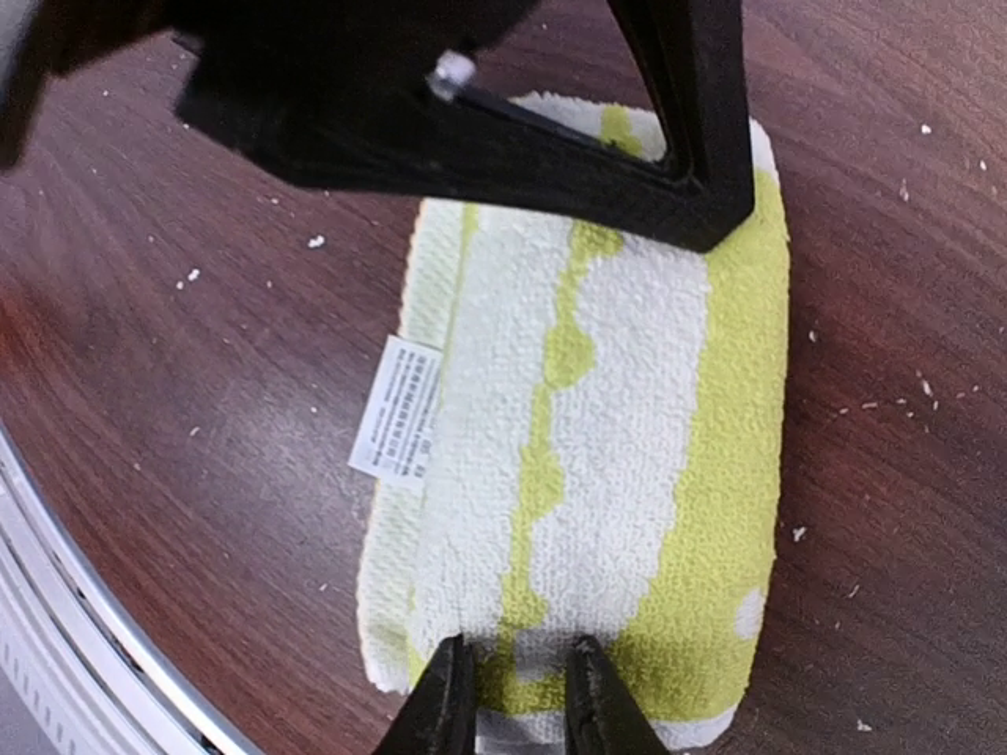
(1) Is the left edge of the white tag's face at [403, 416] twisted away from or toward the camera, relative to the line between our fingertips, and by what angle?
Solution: 14° away
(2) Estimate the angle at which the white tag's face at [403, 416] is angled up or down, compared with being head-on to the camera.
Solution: 1° up
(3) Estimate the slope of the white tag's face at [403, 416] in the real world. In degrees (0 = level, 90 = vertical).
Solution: 3°
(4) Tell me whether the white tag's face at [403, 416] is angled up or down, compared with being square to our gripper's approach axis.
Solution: Up
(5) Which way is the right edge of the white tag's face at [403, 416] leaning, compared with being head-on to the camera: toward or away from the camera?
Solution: Toward
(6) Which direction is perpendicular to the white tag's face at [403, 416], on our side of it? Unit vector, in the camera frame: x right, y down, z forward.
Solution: x=-0.27, y=-0.08, z=-0.96
